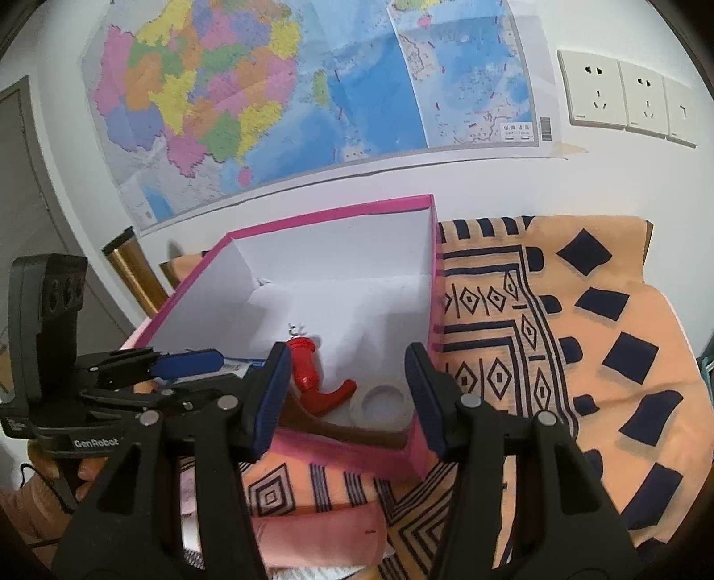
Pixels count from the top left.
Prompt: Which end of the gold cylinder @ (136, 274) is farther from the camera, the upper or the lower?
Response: Lower

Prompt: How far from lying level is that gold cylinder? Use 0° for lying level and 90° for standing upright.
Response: 83°

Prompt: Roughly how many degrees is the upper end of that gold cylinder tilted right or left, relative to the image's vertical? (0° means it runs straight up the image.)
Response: Left by 30°

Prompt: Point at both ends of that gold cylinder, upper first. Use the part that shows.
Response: (116, 235) and (159, 311)

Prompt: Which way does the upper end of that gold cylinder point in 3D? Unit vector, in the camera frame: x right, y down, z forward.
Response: x=-0.15, y=-0.77, z=-0.62

